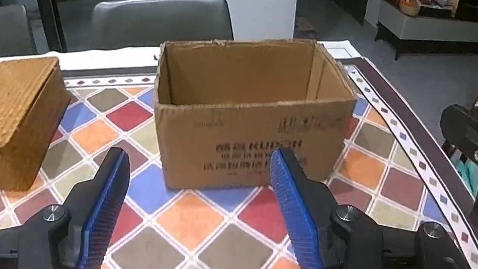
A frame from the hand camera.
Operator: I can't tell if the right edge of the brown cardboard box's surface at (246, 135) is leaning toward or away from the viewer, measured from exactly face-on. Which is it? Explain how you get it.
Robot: Normal (right, down, forward): (0.10, 0.70, -0.70)
Result: Away from the viewer.
